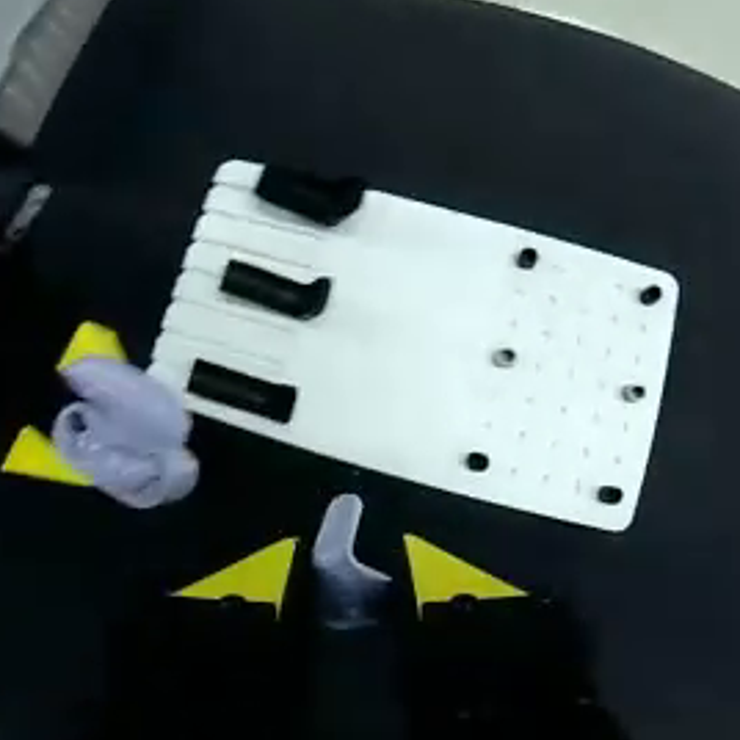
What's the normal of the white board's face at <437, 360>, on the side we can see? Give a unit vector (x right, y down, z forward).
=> (-0.06, -0.14, -0.99)
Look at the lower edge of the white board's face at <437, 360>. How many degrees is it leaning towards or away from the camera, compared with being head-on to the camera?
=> 9 deg towards.
